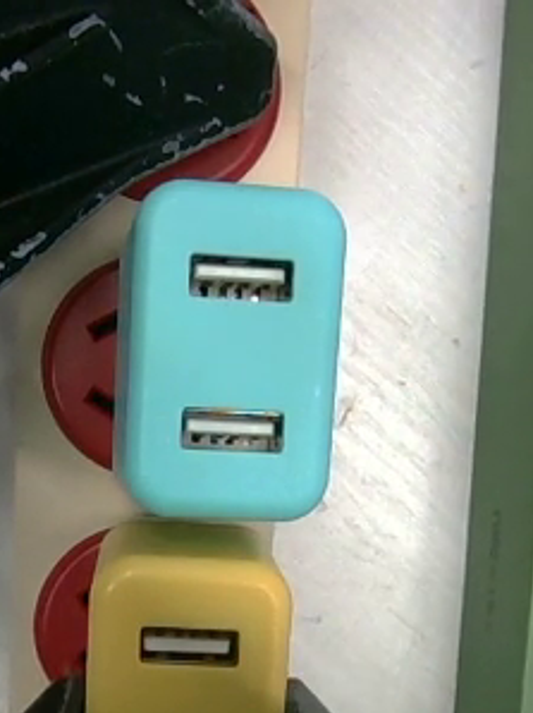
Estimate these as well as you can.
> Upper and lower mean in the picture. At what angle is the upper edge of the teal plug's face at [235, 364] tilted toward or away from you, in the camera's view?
Toward by 1 deg.
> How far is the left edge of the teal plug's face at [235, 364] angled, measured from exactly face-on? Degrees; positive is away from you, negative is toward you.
-6
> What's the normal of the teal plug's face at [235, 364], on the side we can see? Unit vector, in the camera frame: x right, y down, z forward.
[0.14, 0.01, -0.99]
